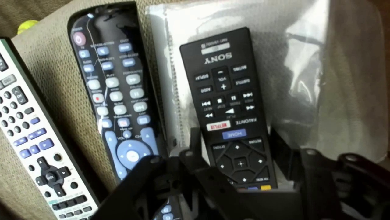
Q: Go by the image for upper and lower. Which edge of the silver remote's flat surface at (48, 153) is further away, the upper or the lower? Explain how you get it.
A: Normal (right, down, forward): [-0.15, 0.24, -0.96]
Result: Lower
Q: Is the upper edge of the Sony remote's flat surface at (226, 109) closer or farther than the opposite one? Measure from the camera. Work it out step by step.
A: Normal (right, down, forward): [-0.15, 0.28, -0.95]
Result: Closer
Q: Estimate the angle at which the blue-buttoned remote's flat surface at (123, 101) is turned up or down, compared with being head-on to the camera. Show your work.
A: Normal (right, down, forward): [-0.10, 0.32, -0.94]
Result: 18° down
